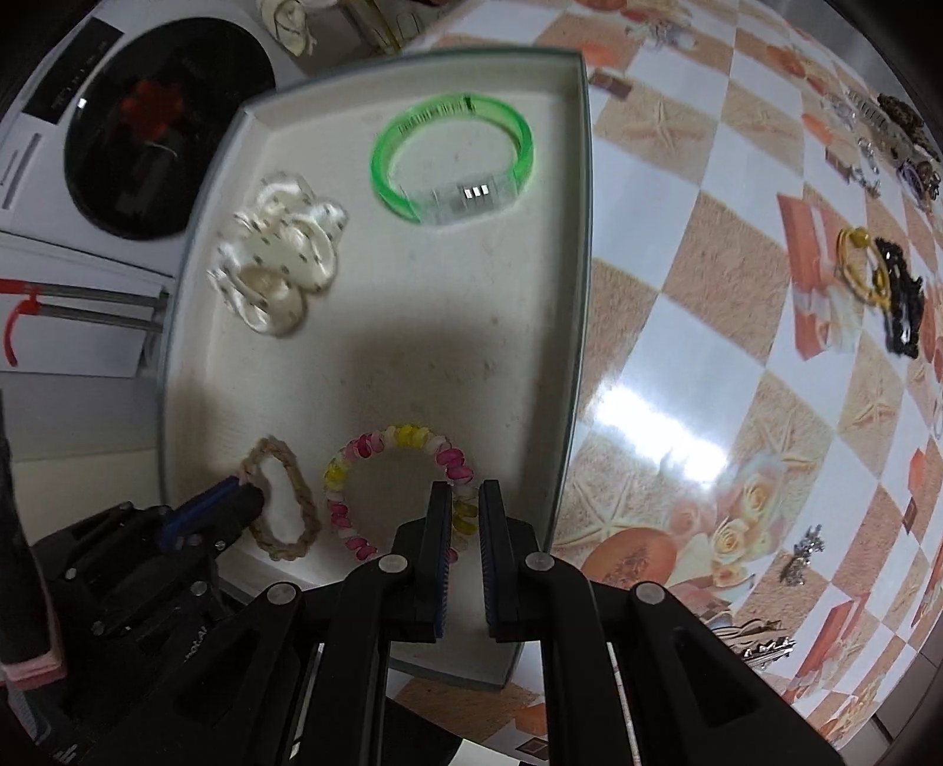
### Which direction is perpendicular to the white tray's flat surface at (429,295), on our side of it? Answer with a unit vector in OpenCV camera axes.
x=-0.18, y=-0.04, z=-0.98

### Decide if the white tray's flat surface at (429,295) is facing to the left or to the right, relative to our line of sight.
left

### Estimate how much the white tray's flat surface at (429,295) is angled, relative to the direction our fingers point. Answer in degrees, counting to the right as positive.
-13

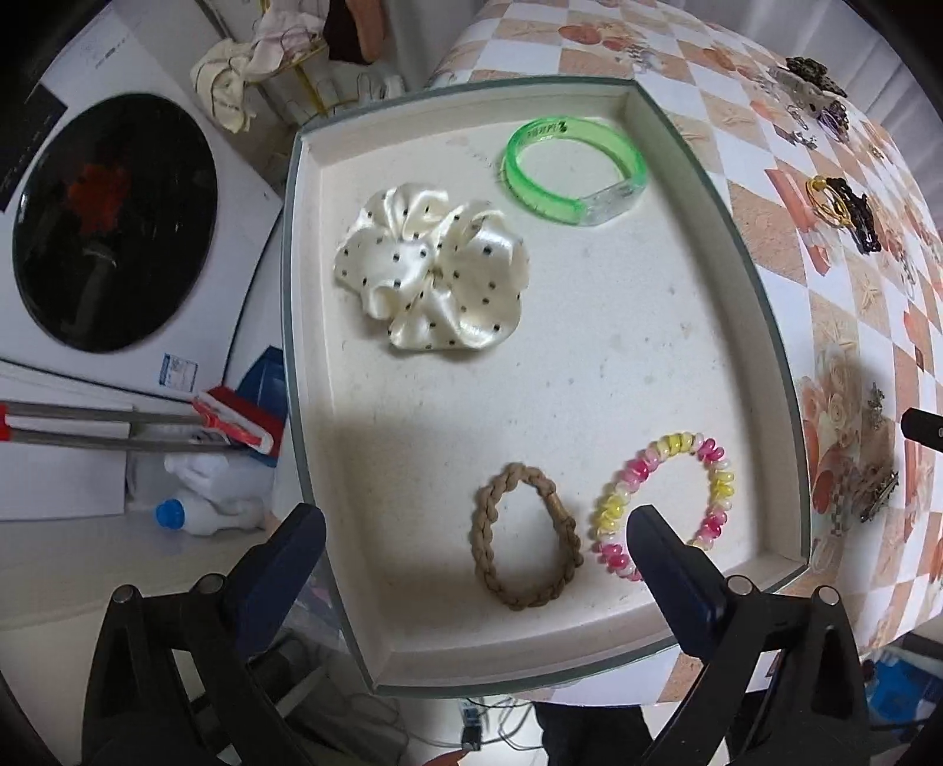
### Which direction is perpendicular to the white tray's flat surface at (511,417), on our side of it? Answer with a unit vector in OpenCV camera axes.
x=-0.09, y=-0.17, z=-0.98

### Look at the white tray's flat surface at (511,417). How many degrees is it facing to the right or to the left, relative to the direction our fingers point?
left by 6 deg

